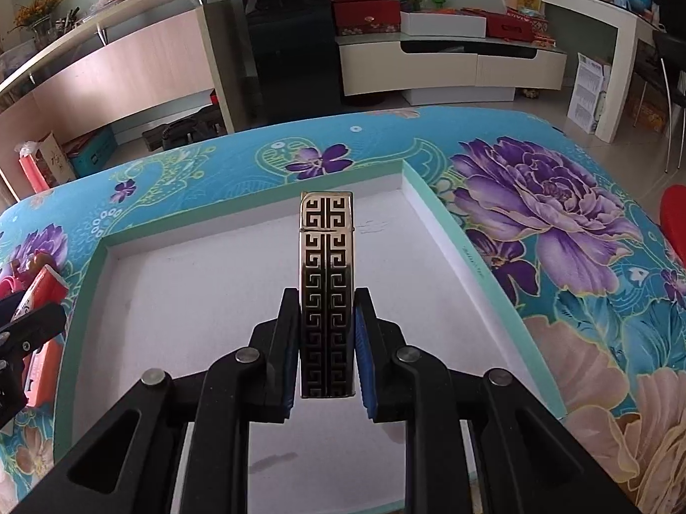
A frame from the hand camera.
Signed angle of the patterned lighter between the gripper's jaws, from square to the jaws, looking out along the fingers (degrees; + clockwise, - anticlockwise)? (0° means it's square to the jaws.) -3
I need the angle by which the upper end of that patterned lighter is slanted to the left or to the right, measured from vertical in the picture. 2° to the left
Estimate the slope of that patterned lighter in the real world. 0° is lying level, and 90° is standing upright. 30°
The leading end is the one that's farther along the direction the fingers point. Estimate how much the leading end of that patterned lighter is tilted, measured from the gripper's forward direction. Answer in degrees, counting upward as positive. 60
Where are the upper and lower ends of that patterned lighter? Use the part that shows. (322, 192) and (330, 397)
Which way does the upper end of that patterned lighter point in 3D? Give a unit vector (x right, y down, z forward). [-0.05, -0.99, 0.14]
